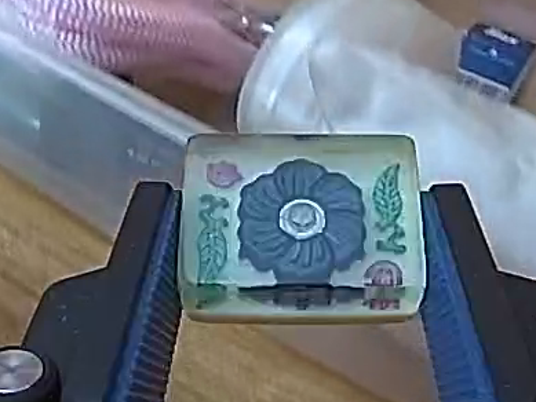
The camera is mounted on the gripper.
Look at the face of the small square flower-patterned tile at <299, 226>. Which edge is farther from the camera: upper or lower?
The upper edge
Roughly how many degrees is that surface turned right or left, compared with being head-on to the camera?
Left by 6 degrees
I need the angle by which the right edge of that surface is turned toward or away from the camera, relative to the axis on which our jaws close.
Toward the camera by 6 degrees
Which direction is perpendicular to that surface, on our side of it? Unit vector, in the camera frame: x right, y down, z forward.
x=-0.12, y=-0.38, z=-0.92
